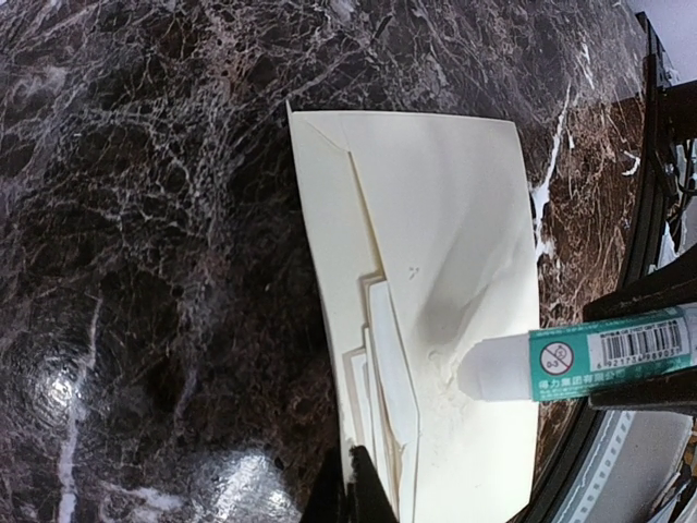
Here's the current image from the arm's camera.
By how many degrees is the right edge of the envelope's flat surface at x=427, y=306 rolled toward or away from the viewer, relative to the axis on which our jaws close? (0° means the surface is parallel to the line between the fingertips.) Away from the viewer by 27°.
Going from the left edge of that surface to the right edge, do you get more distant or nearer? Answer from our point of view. More distant.
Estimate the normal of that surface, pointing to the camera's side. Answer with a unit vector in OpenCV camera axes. [0.46, -0.03, -0.89]
